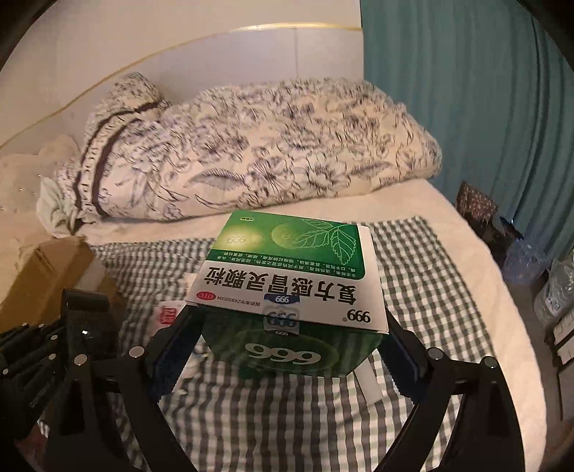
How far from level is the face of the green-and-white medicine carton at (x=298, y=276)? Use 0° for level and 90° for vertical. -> 7°.
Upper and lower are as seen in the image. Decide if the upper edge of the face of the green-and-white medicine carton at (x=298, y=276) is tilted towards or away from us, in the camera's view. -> Away.
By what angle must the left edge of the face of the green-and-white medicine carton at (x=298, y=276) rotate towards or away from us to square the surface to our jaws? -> Turn it 1° away from us.
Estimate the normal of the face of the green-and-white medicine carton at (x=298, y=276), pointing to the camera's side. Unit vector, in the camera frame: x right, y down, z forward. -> (0.03, -0.76, -0.65)
